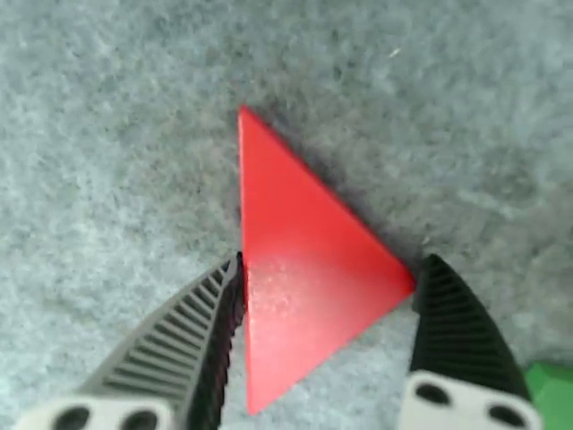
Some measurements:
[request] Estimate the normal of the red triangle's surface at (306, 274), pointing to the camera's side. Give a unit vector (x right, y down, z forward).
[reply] [0.01, 0.32, -0.95]
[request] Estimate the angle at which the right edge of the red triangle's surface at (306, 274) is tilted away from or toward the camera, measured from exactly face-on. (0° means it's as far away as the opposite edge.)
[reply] 3° away
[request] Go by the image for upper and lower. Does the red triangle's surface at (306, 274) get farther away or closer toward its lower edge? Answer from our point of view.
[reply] Farther away
